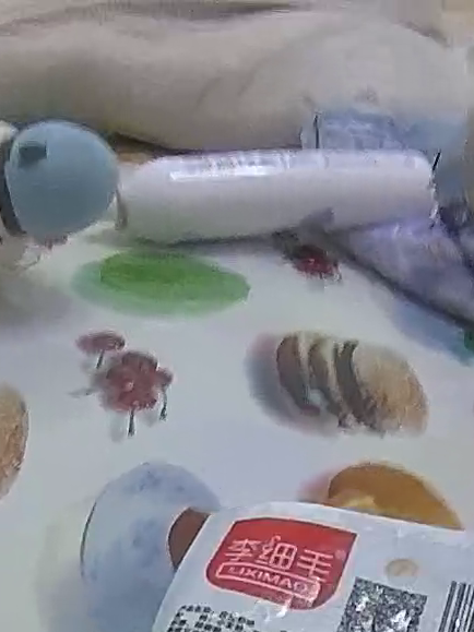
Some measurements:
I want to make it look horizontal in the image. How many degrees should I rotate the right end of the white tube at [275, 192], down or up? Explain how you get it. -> Ends: right [433, 184]; left [117, 212]
Result: Turn it down by 5°.
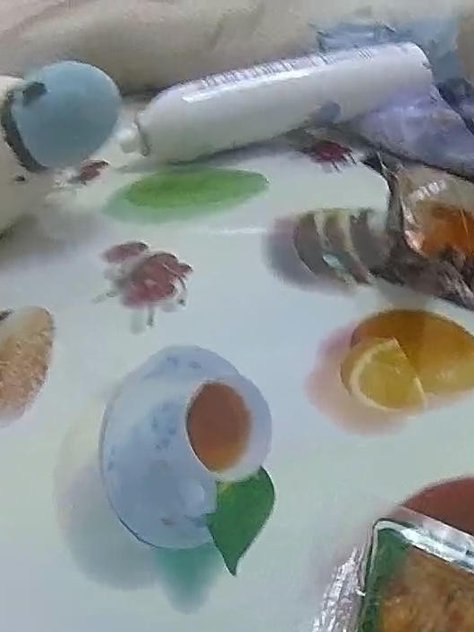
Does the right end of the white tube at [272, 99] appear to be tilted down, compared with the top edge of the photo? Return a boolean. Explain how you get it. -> Ends: right [430, 64]; left [120, 152]
Result: False
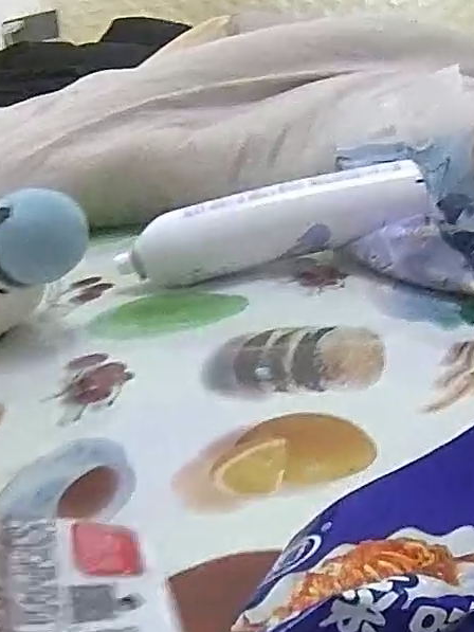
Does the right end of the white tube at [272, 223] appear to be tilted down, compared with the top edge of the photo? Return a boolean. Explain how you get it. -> Ends: right [427, 185]; left [119, 273]
Result: False
